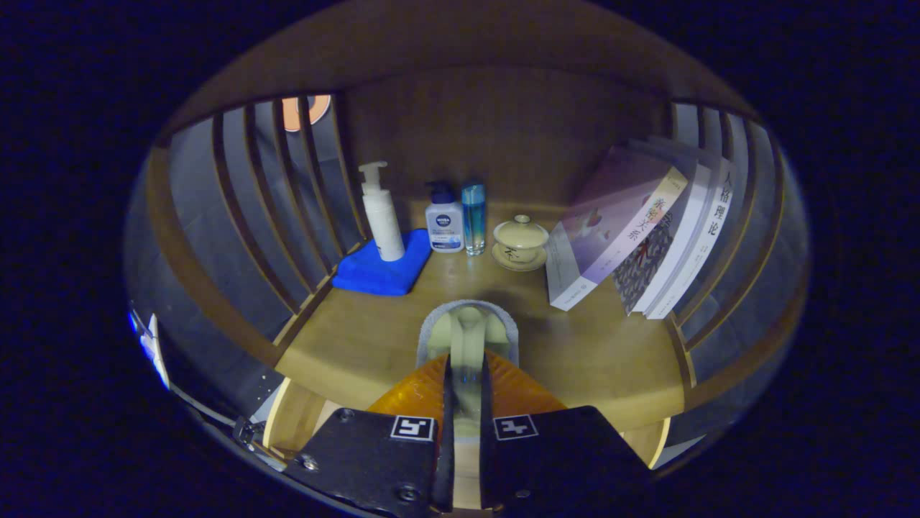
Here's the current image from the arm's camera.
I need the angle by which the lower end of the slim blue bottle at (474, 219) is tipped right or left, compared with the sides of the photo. right by 2°
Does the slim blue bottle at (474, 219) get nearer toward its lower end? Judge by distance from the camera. no
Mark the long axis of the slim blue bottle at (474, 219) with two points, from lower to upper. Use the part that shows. (475, 256) and (473, 183)
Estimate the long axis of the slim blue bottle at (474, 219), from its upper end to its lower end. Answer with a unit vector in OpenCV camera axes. [0.06, 0.76, 0.65]
